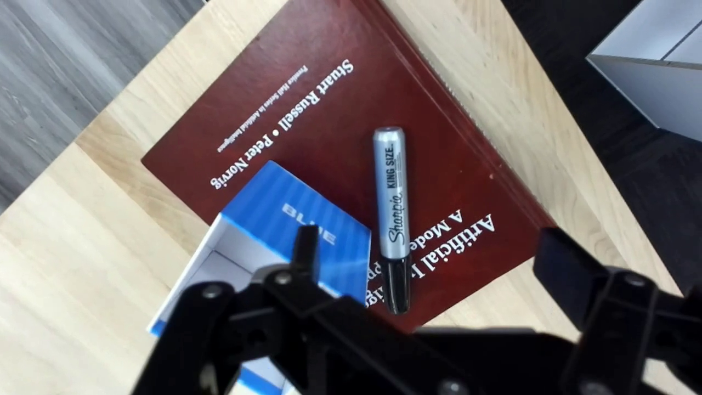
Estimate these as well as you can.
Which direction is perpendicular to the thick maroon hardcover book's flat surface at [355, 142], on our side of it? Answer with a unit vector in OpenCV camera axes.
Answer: (-0.10, 0.36, -0.93)
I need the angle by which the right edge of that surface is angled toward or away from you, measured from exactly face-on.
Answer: 5 degrees toward me.
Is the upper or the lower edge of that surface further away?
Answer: The lower edge.
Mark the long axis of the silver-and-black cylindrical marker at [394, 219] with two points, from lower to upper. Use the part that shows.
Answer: [398, 314] and [389, 126]
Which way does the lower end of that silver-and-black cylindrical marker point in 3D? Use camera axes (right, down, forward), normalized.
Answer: (0.08, 0.93, 0.37)
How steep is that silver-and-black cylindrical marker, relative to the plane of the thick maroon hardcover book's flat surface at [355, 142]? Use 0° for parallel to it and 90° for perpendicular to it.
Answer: 1 degree.
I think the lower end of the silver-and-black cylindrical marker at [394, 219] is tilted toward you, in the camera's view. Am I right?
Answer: No.
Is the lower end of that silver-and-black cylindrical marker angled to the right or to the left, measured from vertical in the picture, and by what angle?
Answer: 3 degrees to the right.
